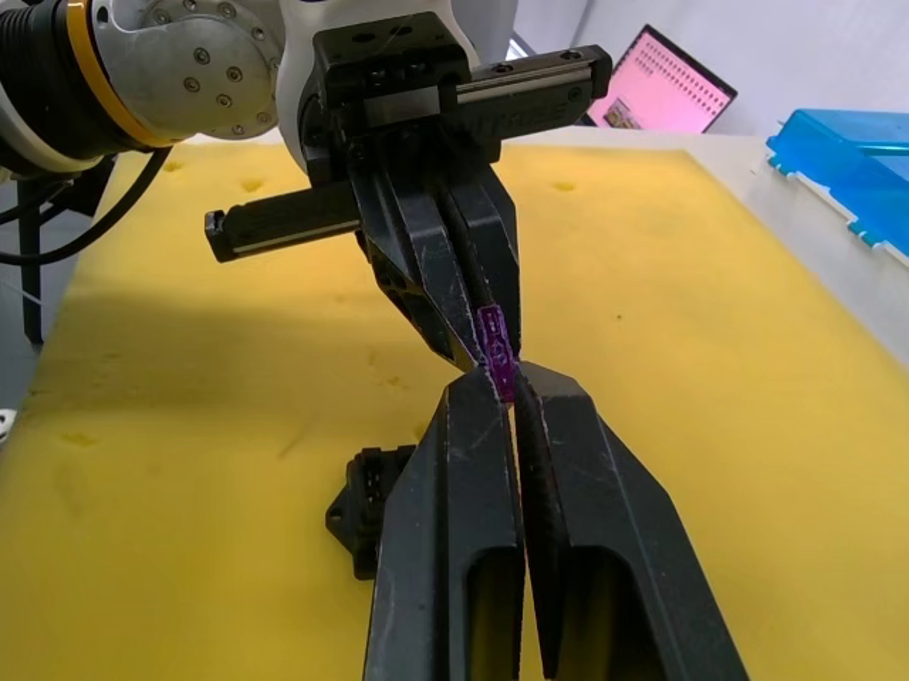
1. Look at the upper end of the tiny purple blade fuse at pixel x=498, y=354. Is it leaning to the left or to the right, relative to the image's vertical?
Left
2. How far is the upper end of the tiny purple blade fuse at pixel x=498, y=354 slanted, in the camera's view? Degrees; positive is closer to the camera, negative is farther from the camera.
-51
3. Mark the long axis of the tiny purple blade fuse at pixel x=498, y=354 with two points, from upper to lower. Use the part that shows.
x=488, y=306 and x=509, y=402
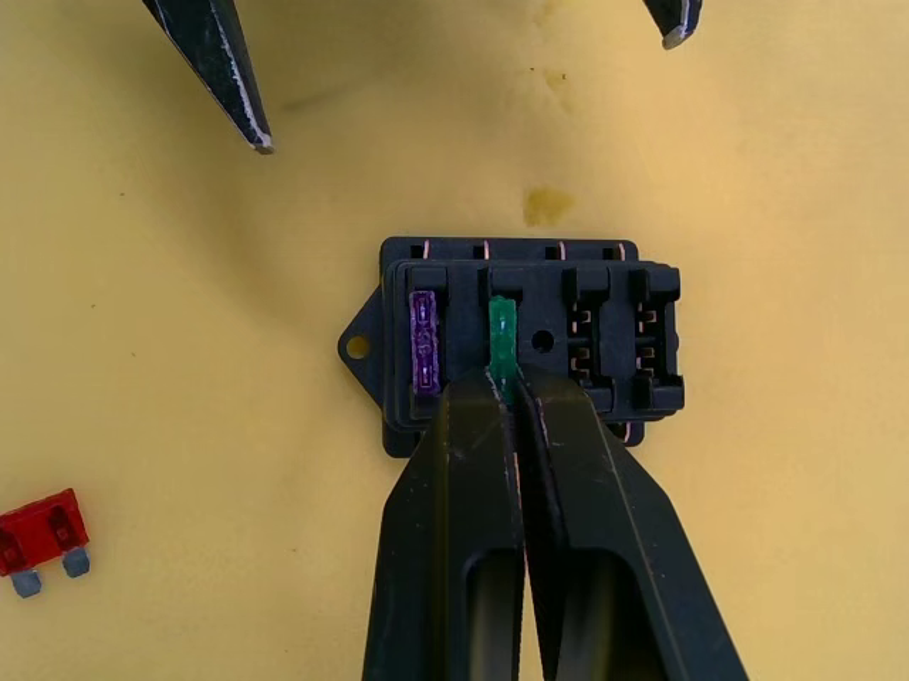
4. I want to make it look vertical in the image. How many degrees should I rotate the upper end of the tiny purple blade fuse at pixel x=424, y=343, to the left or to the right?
Turn it 2 degrees right
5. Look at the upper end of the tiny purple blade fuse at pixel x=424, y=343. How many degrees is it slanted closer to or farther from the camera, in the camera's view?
1 degree farther
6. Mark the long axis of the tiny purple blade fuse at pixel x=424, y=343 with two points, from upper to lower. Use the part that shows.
x=422, y=291 and x=426, y=395
